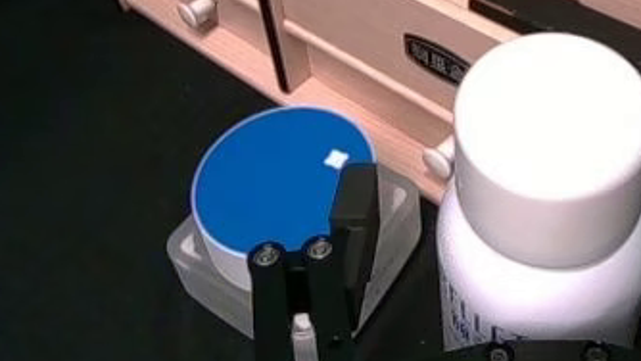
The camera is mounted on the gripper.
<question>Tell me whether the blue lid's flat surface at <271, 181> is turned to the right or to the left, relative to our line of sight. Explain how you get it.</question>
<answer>Normal (right, down, forward): (-0.17, -0.58, -0.80)
Result: To the left</answer>
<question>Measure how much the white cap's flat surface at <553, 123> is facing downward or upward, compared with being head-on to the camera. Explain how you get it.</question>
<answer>Normal (right, down, forward): (-0.20, -0.48, -0.86)
Result: 32 degrees upward</answer>
